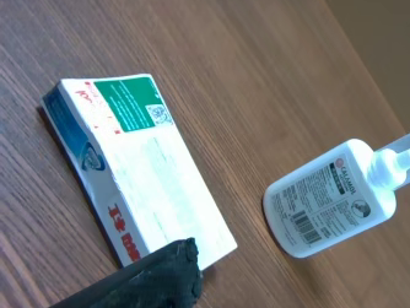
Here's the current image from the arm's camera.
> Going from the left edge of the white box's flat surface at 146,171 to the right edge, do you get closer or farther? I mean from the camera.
farther
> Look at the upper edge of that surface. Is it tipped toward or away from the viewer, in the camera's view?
away from the viewer
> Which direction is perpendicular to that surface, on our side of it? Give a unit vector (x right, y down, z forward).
(0.55, -0.39, -0.74)
